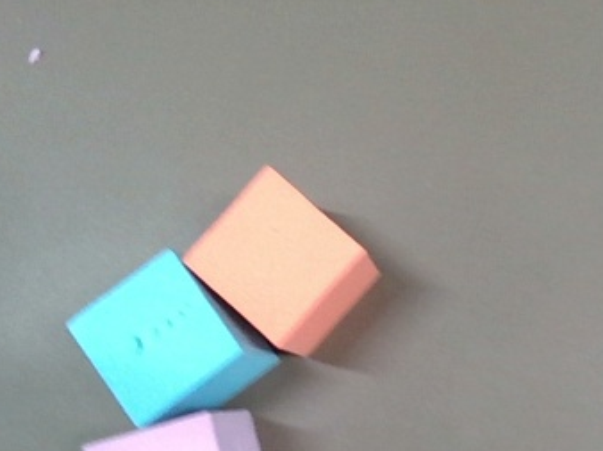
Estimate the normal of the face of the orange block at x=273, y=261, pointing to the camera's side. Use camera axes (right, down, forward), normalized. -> [-0.23, -0.26, -0.94]
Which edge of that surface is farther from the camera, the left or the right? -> The left edge.
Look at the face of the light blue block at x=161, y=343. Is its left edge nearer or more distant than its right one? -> More distant.
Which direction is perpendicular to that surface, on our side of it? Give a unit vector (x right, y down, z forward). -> [-0.23, -0.26, -0.94]
